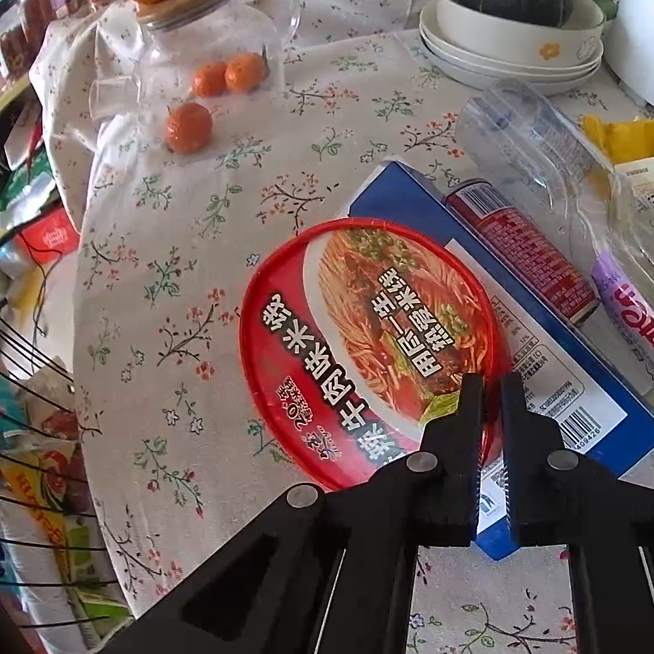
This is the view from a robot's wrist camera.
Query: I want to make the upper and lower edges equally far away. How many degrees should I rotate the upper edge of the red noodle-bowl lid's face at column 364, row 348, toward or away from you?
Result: Turn it 4° away from me
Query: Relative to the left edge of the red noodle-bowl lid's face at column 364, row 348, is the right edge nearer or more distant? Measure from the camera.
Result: Nearer
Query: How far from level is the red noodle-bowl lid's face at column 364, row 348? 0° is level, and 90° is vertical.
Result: 30°
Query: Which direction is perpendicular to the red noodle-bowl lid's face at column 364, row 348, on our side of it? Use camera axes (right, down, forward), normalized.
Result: (-0.54, 0.00, -0.84)
